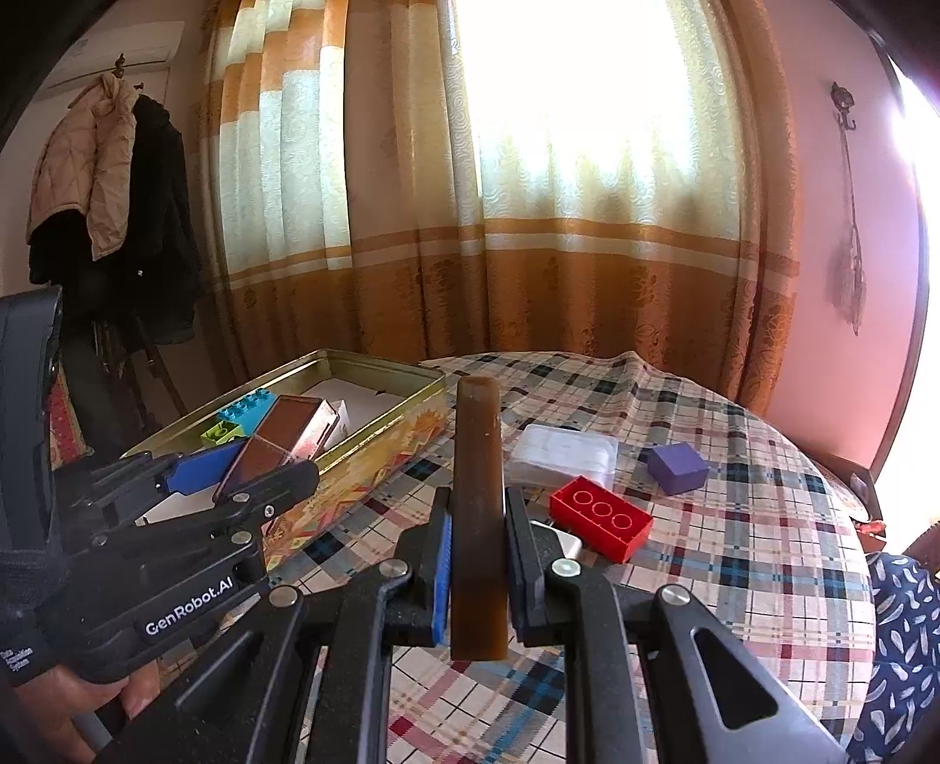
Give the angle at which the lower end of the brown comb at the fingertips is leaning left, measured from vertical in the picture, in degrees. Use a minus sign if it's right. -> 0
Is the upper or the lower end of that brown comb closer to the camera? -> Lower
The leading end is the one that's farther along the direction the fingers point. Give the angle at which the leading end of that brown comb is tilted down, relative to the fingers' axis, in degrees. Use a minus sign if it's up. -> -39
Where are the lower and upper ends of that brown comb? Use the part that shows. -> 479,660 and 478,376
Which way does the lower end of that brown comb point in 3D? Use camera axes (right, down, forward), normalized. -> x=-0.01, y=0.77, z=-0.64
